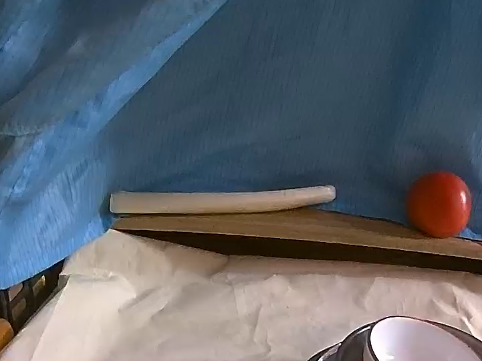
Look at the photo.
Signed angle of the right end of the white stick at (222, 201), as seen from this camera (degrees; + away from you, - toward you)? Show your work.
Ends: right (335, 199); left (110, 209)
Axis, left to right (right, down, forward): (0.98, -0.02, 0.20)
Result: 10
